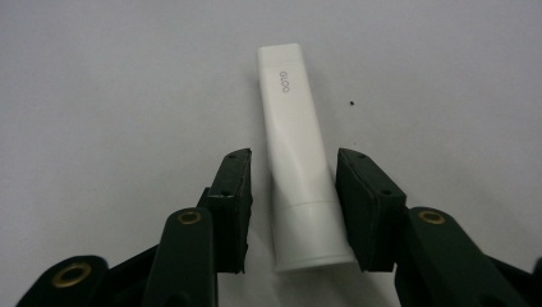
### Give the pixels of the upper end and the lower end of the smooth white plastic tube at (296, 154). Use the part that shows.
(274, 44) and (318, 266)

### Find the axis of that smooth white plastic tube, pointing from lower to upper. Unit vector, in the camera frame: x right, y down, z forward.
x=-0.14, y=-0.88, z=0.45

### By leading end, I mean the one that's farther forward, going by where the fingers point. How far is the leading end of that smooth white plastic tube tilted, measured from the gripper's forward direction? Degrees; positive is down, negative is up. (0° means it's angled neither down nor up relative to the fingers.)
-45

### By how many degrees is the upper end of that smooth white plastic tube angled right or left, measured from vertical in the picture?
11° left.

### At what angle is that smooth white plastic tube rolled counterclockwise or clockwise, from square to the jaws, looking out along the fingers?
11° counterclockwise.

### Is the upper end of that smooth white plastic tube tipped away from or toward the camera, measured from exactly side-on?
Away.

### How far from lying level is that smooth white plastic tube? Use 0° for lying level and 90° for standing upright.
2°.

